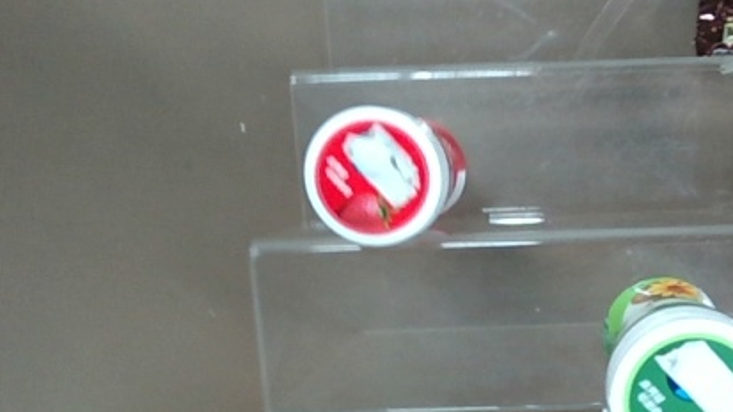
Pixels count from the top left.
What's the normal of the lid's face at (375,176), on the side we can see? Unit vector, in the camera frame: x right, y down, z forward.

[-0.25, 0.09, -0.96]

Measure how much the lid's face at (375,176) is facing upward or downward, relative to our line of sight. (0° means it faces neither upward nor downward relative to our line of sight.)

3° down

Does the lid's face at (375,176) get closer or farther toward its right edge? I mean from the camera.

closer

